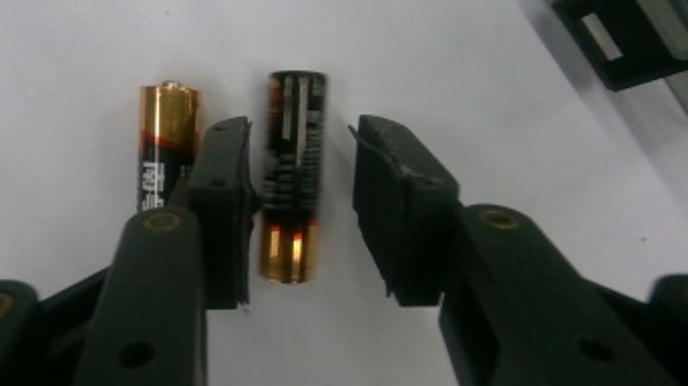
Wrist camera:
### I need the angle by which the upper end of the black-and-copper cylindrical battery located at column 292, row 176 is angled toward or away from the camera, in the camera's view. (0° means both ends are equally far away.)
Toward the camera by 8°

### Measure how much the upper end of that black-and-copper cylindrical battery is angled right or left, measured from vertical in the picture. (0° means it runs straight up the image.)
Right by 5°

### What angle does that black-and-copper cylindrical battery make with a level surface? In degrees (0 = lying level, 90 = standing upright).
0°

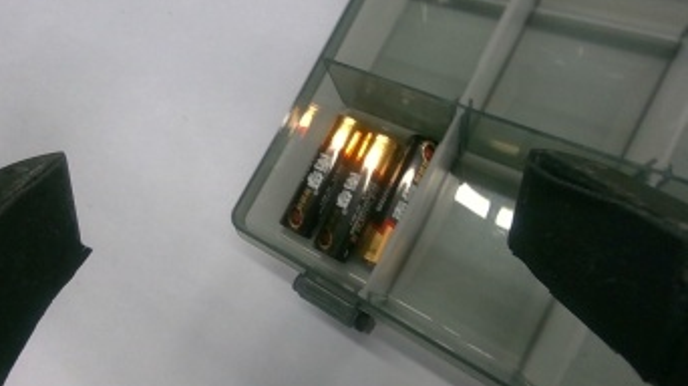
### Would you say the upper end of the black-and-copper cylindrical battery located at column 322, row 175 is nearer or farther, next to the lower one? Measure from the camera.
Farther

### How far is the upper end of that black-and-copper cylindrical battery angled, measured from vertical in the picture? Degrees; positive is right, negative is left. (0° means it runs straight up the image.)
27

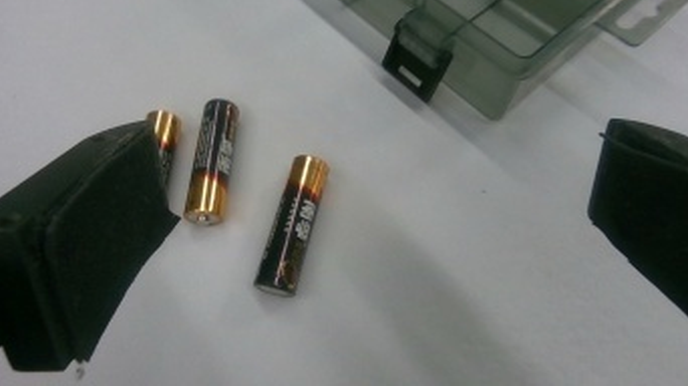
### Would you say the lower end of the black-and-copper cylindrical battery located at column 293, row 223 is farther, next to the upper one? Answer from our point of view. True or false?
False

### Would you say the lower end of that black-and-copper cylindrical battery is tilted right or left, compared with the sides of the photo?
Left

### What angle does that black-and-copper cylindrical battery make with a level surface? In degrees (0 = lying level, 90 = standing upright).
1°

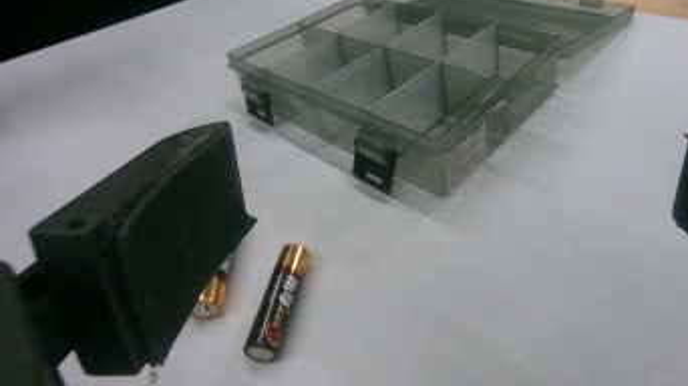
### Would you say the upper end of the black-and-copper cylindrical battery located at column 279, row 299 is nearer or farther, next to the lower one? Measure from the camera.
Farther

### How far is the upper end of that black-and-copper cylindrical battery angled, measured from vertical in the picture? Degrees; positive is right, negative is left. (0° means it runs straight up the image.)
20

